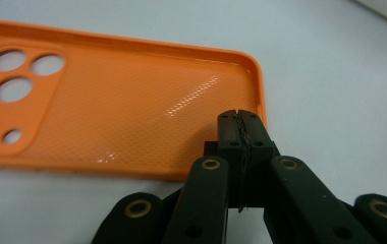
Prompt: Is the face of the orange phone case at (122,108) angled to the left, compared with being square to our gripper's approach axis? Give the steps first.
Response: Normal (right, down, forward): [0.05, -0.45, -0.89]
Fingers: [0.10, -0.30, 0.95]
Result: no

